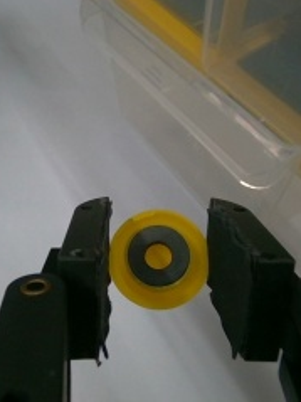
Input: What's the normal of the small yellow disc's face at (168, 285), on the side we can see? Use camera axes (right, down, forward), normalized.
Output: x=0.05, y=-0.19, z=-0.98
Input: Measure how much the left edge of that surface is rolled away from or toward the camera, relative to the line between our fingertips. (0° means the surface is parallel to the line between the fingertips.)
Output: away by 2°
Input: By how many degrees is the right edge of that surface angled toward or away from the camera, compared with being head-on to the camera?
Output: away by 6°
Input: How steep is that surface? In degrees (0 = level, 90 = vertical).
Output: 19°
